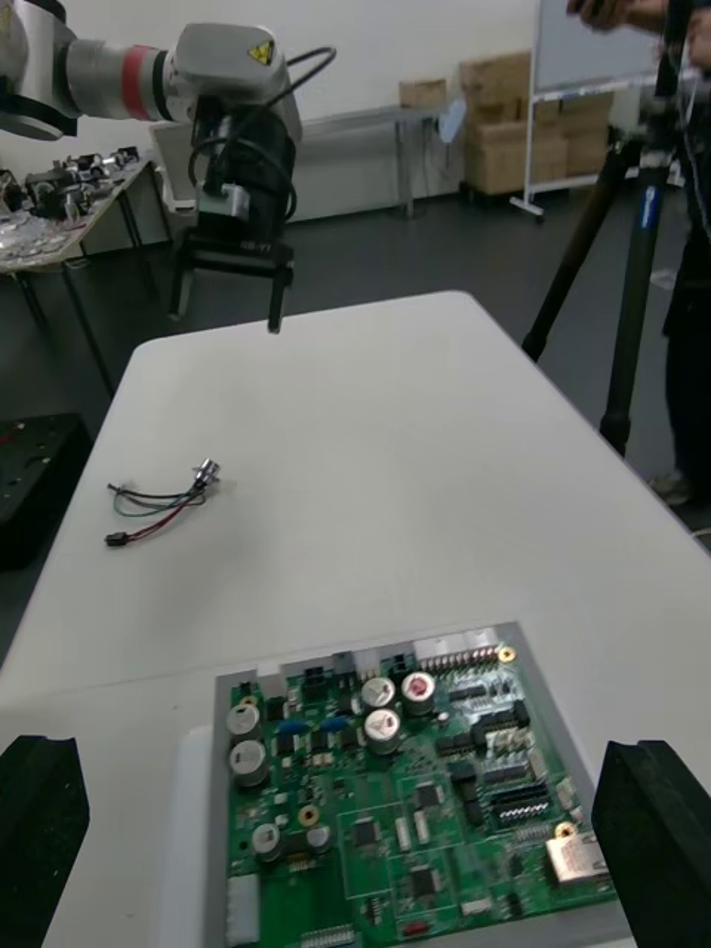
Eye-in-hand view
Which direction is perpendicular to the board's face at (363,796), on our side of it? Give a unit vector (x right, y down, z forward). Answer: x=-0.11, y=-0.78, z=-0.62
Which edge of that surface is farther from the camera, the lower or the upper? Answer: the upper edge
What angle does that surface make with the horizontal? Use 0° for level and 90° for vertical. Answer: 3 degrees
